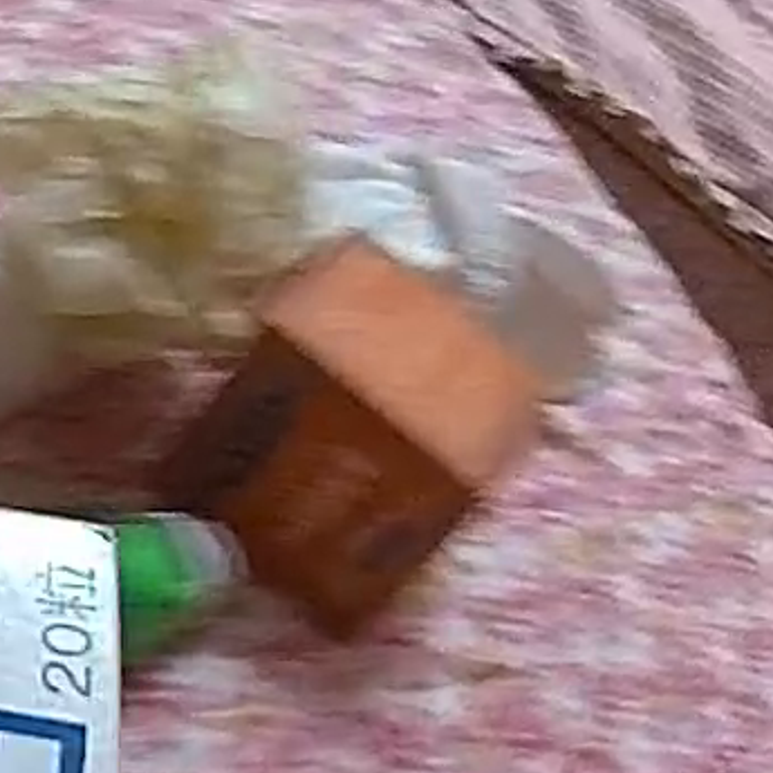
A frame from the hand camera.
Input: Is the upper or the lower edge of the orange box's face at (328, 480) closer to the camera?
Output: The upper edge.
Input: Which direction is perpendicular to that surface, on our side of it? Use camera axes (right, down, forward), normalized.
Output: (-0.33, 0.43, -0.84)
